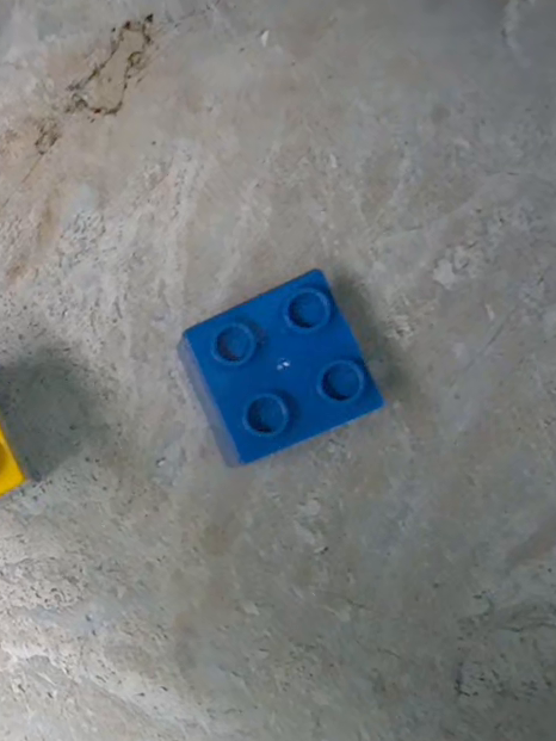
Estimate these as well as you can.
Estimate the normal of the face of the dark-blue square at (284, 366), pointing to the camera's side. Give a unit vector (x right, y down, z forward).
x=0.21, y=-0.09, z=-0.97
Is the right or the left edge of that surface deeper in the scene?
Right
